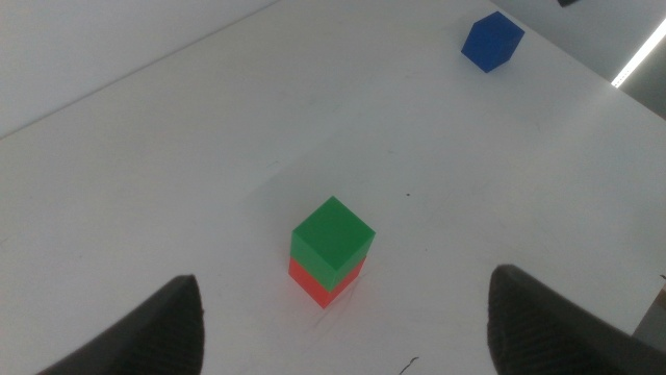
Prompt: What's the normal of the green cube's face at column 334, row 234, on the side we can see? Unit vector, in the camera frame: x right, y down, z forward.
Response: [0.10, -0.40, -0.91]

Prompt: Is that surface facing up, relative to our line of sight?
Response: Yep.

